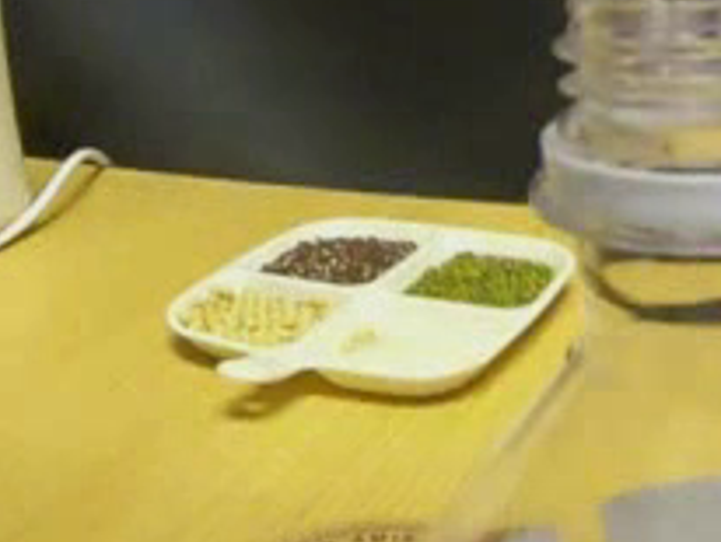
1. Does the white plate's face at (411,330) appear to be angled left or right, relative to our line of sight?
left
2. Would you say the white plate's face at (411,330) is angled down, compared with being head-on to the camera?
no
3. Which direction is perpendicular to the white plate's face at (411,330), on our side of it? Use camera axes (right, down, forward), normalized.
x=-0.11, y=-0.92, z=-0.39
